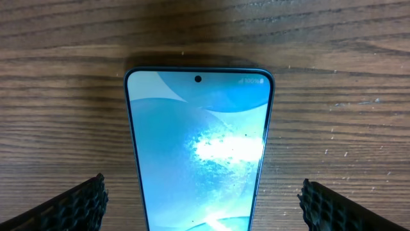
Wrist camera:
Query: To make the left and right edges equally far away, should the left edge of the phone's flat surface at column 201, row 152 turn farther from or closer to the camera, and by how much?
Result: Turn it closer to the camera by 3°.
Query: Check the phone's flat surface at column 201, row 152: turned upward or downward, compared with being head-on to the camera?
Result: Downward.
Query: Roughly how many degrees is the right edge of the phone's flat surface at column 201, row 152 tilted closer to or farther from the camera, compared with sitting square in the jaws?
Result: Closer to the camera by 1°.
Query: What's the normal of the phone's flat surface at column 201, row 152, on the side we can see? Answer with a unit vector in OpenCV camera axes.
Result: x=-0.03, y=0.43, z=-0.90
